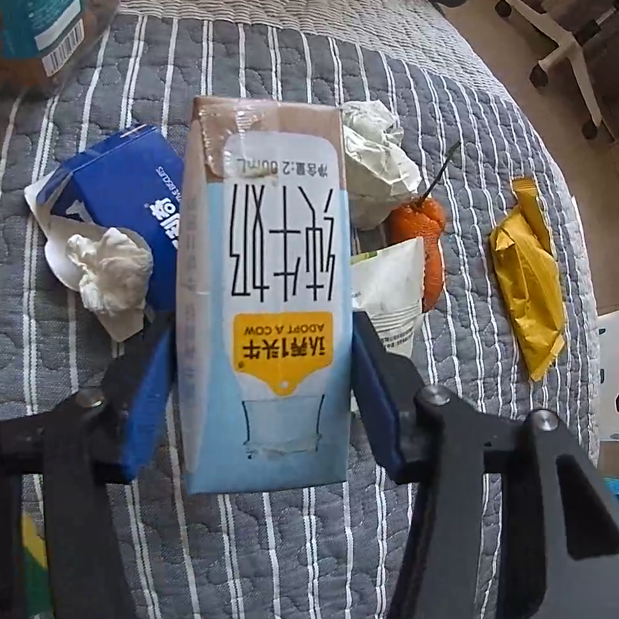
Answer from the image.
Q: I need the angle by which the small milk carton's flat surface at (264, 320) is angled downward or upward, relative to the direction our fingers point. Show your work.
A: Normal (right, down, forward): (0.29, 0.05, -0.96)
Fingers: (-0.13, -0.47, 0.87)
Result: 25 degrees up.
